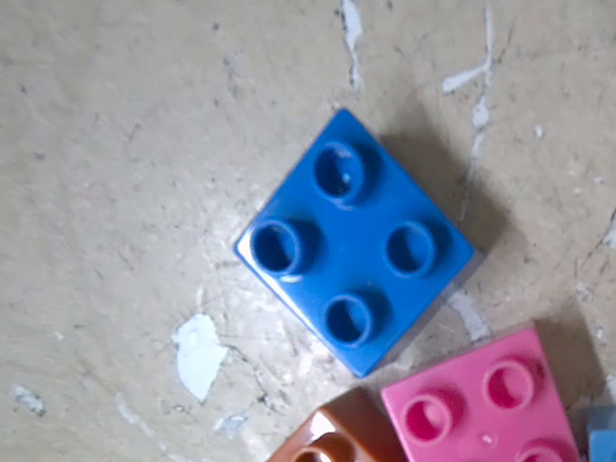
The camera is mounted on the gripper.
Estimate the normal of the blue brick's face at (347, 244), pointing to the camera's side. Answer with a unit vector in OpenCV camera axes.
(-0.40, -0.07, -0.92)
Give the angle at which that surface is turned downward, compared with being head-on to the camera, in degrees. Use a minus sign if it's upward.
-3
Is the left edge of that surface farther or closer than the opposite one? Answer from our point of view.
farther
